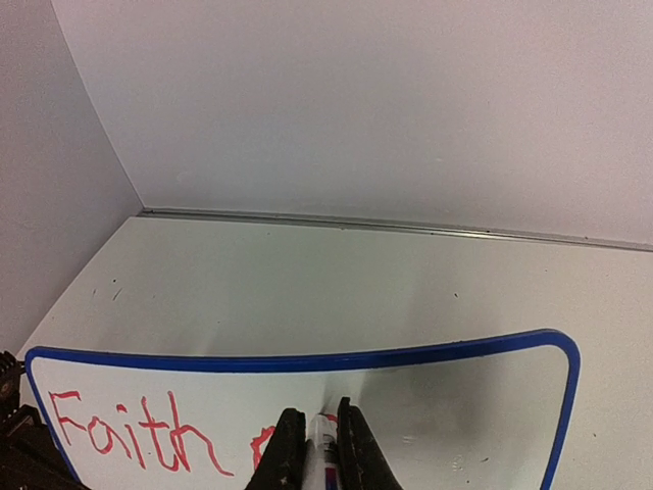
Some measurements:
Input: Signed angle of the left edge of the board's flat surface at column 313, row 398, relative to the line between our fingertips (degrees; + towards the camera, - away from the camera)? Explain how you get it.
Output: Normal (right, down, forward): [-0.10, 0.17, -0.98]
Line between the fingertips: [1.00, -0.01, 0.02]
Result: -7
